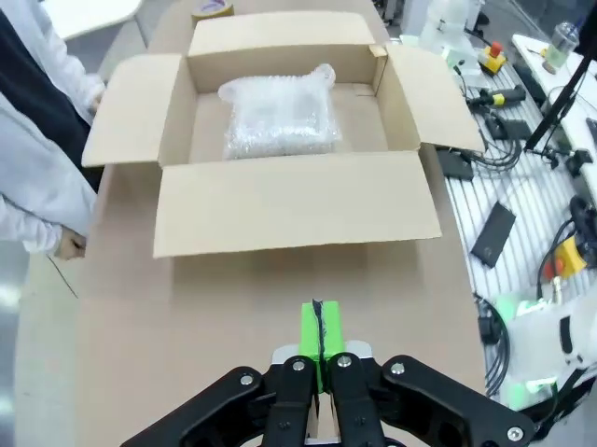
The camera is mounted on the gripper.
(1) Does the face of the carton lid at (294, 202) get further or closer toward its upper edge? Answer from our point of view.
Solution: further
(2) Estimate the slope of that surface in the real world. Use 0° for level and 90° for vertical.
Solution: 1°
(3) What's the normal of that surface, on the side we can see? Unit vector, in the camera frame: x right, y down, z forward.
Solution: x=0.00, y=-0.46, z=-0.89
